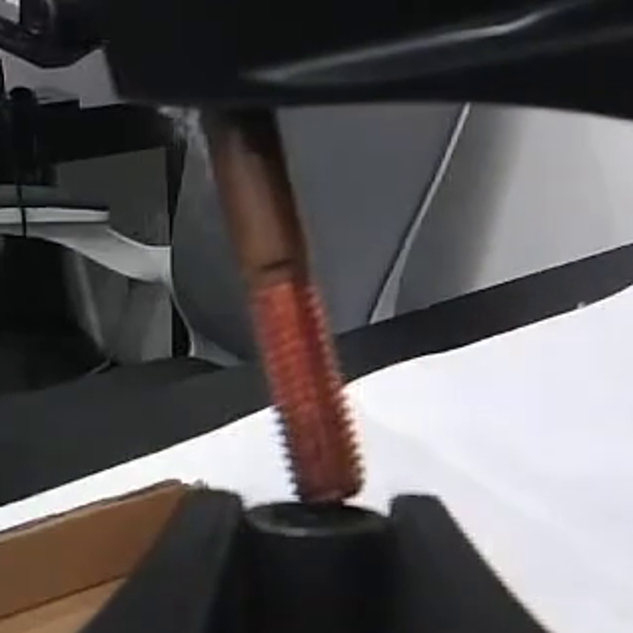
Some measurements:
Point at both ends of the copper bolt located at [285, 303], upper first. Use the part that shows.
[235, 105] and [335, 502]
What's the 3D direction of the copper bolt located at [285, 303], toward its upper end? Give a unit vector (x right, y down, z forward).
x=-0.24, y=-0.97, z=-0.02
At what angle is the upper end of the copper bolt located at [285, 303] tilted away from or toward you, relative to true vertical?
24 degrees away from me
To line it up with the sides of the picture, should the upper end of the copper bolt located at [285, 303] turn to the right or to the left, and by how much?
Turn it 14 degrees to the right
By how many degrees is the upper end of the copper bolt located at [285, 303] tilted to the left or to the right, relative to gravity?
15 degrees to the left
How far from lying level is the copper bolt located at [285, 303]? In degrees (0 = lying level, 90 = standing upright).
62 degrees
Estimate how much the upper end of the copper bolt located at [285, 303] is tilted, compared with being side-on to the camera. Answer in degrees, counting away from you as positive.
0
